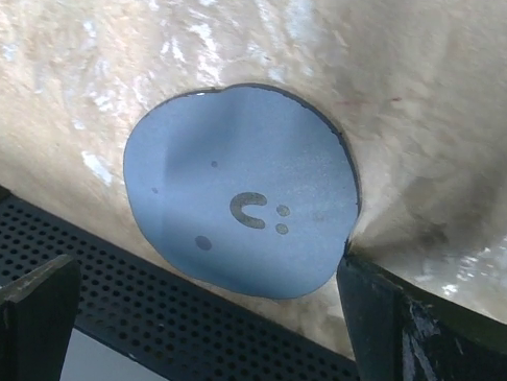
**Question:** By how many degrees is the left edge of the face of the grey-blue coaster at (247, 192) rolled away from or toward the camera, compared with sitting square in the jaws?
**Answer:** 24 deg away.

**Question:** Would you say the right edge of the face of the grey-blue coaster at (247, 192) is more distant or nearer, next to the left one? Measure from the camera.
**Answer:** Nearer.

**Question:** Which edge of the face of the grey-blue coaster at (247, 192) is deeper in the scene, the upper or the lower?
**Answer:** Lower.

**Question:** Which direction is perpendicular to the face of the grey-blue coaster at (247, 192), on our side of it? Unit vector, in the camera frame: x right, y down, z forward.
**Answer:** [-0.35, 0.50, -0.79]

